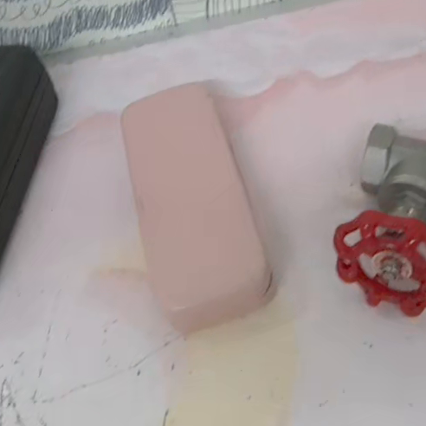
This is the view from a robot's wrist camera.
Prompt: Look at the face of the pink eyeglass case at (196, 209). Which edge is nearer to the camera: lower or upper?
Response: lower

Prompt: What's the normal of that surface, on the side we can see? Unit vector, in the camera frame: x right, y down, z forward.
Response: [-0.18, -0.55, -0.81]

